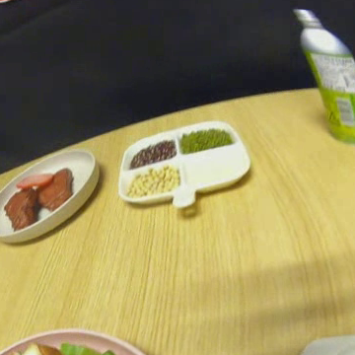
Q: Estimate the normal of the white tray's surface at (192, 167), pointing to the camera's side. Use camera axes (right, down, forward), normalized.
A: [-0.35, -0.74, -0.57]
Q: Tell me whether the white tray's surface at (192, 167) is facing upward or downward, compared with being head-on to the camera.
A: upward
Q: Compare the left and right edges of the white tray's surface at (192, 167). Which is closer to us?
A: the right edge
